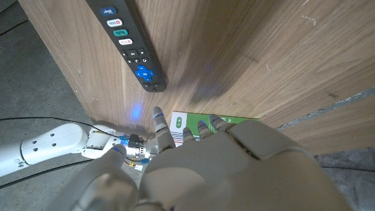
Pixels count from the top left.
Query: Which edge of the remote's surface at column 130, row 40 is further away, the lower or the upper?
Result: lower
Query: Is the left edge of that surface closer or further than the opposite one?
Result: further
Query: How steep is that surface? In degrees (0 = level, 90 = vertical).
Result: 1°
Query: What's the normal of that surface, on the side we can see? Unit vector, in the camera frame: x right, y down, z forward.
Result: [-0.08, 0.84, -0.54]
